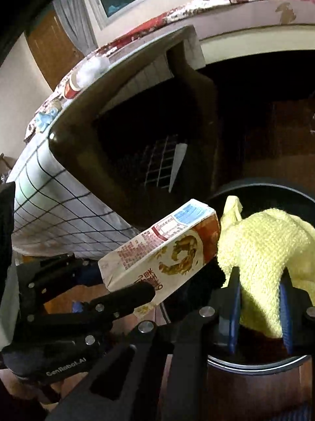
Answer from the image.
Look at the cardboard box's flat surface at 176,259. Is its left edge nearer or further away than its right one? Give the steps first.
Normal (right, down, forward): x=0.38, y=0.26, z=-0.89
Result: Nearer
